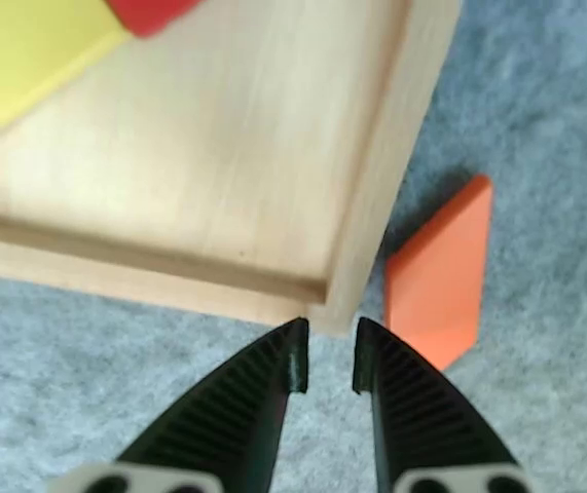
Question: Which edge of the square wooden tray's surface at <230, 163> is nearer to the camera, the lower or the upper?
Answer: Upper.

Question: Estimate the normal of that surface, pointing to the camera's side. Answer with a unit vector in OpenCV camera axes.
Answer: (-0.02, 0.46, -0.89)

